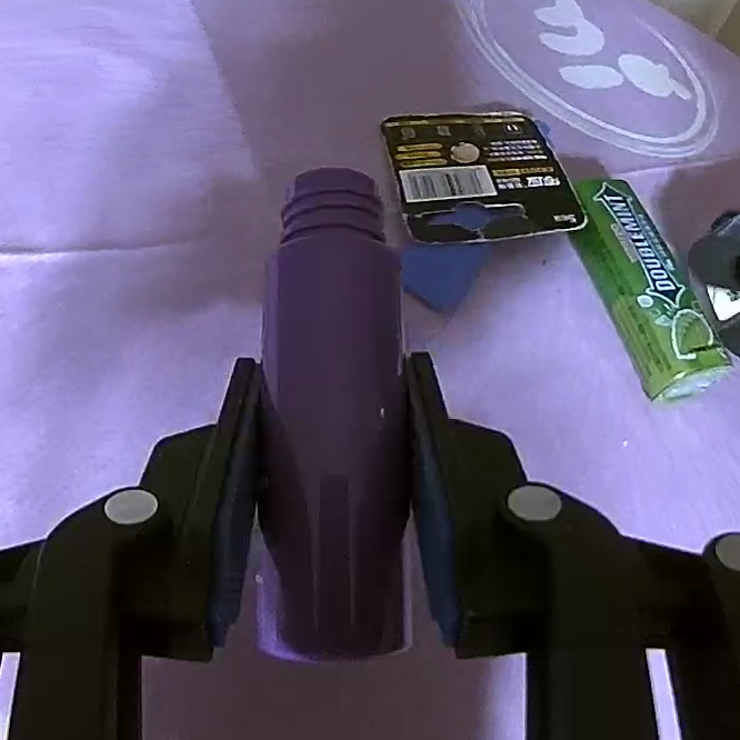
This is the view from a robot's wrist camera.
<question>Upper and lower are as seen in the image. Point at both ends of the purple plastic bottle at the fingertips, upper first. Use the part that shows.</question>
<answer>(x=327, y=168) and (x=339, y=661)</answer>
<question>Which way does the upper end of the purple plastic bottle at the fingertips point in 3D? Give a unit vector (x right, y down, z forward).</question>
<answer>(-0.04, -0.97, 0.23)</answer>
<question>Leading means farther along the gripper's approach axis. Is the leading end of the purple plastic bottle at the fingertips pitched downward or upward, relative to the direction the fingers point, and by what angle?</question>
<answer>48 degrees upward</answer>
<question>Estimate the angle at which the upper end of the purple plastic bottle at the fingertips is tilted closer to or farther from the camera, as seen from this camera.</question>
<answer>11 degrees farther from the camera</answer>
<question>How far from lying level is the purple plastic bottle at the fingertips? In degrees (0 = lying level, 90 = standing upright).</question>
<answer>15 degrees</answer>
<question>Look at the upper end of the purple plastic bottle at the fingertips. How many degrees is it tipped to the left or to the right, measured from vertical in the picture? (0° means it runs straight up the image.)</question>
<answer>1 degree to the left</answer>
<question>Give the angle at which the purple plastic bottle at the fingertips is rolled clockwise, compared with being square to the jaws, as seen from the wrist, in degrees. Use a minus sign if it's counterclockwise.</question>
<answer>-2</answer>
